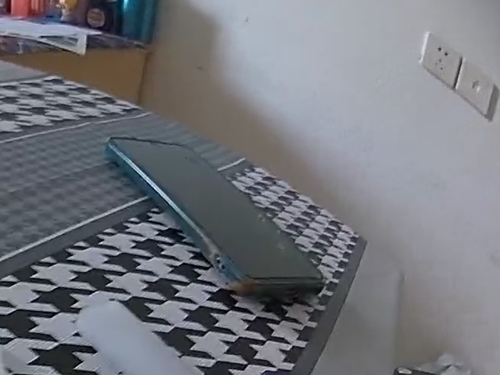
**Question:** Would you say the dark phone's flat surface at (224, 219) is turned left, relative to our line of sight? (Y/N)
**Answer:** N

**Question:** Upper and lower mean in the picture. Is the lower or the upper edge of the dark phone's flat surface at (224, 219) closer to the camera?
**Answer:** The lower edge.

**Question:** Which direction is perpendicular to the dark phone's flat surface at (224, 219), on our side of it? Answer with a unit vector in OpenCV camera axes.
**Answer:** (0.39, -0.87, -0.31)

